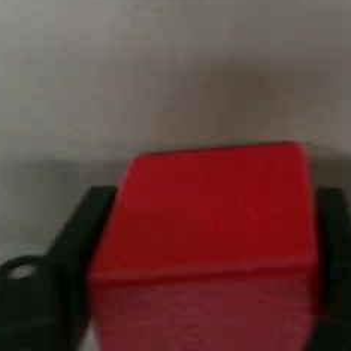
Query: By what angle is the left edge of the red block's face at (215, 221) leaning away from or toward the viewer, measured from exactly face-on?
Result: 6° away
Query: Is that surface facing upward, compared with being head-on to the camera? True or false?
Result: True
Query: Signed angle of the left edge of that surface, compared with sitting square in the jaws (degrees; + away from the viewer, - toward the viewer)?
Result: 1
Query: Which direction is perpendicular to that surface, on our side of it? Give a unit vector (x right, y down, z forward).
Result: x=-0.10, y=-0.80, z=-0.59
